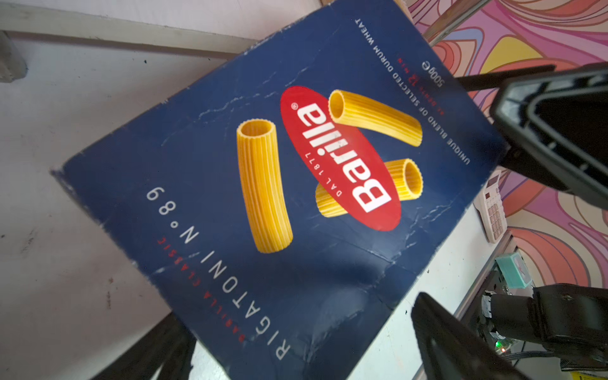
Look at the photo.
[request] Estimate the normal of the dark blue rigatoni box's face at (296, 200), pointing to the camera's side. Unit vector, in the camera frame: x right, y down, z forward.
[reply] x=0.27, y=-0.22, z=-0.94
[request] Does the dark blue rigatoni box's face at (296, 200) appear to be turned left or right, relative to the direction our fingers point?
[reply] right
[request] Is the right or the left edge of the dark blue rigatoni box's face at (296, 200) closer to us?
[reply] the left edge
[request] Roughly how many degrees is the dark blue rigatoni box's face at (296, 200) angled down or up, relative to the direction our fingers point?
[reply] up by 41 degrees
